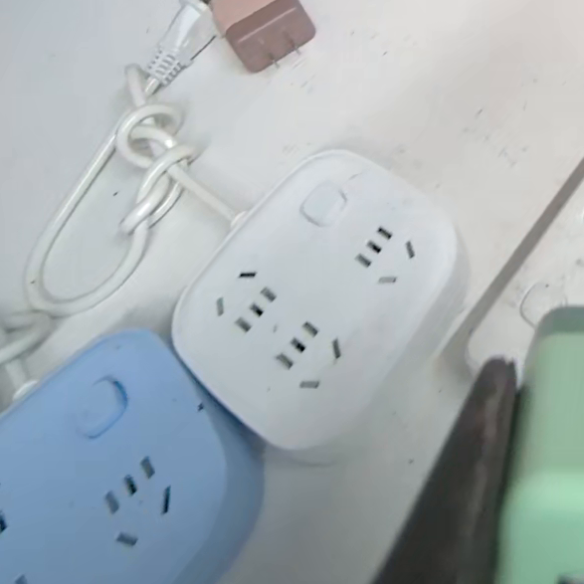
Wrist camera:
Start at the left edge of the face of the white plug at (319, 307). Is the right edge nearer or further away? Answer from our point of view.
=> nearer
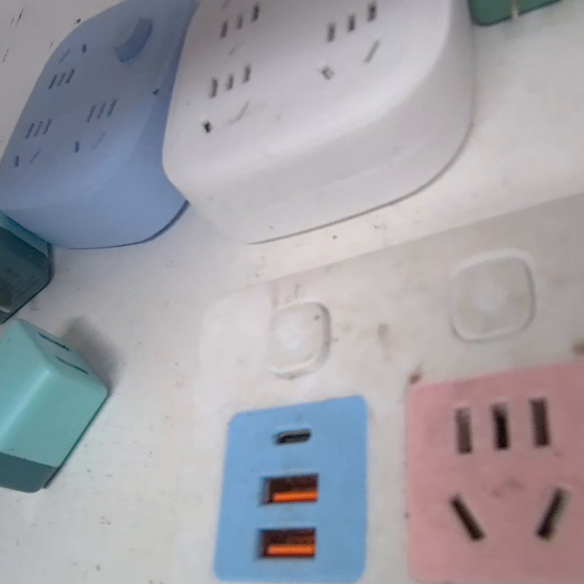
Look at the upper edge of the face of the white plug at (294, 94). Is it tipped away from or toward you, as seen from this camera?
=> away
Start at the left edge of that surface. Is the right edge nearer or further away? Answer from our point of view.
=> nearer
